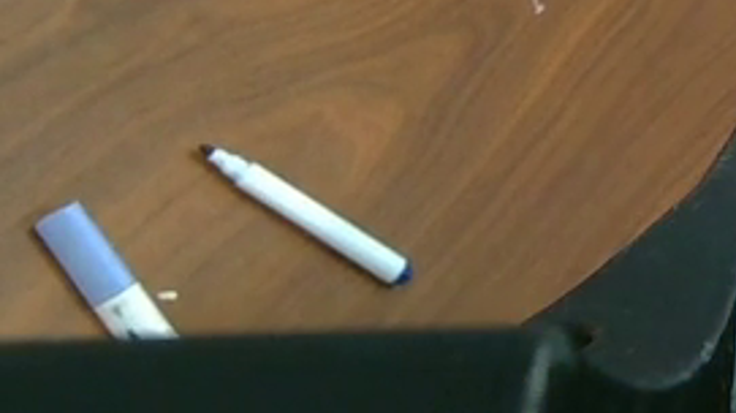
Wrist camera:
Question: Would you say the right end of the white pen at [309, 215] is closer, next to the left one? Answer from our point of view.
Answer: no

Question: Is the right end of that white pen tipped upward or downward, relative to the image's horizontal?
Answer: down

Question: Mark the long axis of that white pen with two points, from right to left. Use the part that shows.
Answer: [409, 279] and [203, 147]

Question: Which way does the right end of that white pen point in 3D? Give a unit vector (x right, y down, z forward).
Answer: [0.76, 0.57, 0.31]

